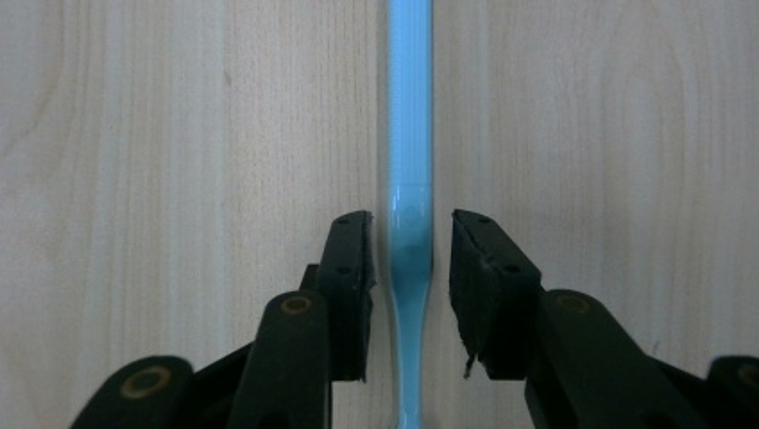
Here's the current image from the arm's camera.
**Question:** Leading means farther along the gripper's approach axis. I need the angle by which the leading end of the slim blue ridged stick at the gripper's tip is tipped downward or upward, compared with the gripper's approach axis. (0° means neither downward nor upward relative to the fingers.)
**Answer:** 72° upward

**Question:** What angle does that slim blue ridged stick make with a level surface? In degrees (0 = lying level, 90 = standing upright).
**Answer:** 1°

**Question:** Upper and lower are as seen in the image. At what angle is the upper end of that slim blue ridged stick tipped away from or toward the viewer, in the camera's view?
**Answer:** 0°

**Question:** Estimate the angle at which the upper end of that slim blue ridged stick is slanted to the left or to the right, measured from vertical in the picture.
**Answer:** 0°

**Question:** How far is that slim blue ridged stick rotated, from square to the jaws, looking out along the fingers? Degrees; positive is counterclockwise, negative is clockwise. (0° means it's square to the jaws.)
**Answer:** 0

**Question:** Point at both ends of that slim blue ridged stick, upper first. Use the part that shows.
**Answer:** column 409, row 0 and column 408, row 428

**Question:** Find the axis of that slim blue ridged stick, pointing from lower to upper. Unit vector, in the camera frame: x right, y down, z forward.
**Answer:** x=0.00, y=-1.00, z=0.01

